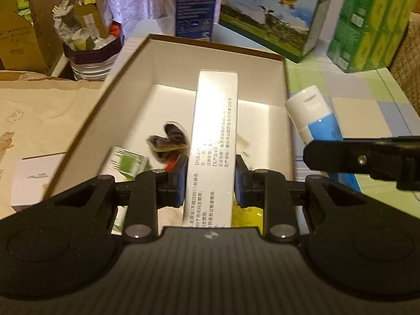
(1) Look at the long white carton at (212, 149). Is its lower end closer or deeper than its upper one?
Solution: Closer.
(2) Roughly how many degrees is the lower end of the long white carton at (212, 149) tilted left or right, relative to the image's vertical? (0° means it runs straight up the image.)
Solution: Left by 4 deg.
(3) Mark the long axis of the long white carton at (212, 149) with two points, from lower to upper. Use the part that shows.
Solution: (206, 228) and (218, 70)
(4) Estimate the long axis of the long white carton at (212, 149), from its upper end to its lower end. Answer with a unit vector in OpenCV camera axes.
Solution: x=-0.07, y=0.97, z=-0.22
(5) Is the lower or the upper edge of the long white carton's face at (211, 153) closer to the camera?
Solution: The lower edge.
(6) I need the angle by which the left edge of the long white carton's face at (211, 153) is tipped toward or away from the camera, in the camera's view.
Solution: Toward the camera by 2 deg.
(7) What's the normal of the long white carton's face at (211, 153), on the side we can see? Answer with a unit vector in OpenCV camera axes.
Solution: x=0.02, y=-0.22, z=-0.98
